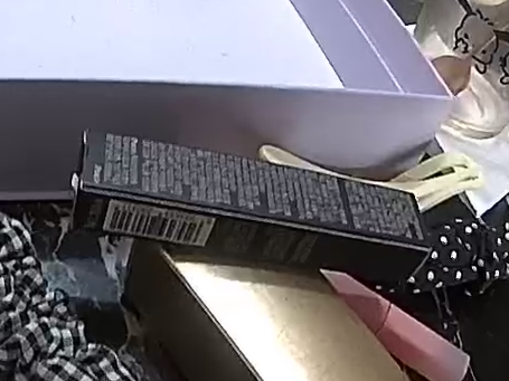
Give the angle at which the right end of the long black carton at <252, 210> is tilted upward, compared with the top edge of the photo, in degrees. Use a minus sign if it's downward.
-11

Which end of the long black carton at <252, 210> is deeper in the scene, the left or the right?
right

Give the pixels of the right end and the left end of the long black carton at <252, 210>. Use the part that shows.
<428, 247> and <73, 176>

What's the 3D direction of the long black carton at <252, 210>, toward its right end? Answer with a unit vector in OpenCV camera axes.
x=0.94, y=0.18, z=0.30

